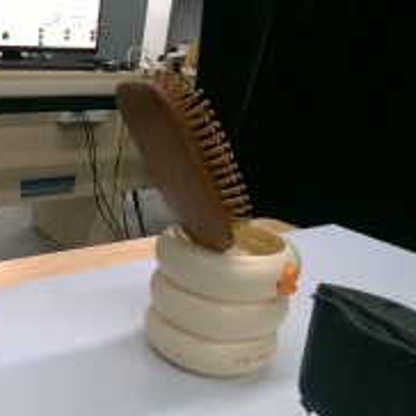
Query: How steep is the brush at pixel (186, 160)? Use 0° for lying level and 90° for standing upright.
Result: 55°.
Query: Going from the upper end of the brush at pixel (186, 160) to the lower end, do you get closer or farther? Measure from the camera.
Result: Farther.
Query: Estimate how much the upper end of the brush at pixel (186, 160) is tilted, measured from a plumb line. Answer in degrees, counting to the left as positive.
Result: 33
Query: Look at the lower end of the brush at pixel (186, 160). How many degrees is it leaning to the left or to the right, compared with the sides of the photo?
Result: Right by 27°.
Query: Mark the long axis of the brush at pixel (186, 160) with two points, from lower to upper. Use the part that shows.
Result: (230, 247) and (141, 71)
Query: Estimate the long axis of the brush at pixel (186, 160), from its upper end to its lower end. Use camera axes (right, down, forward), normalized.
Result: (0.40, 0.81, 0.43)
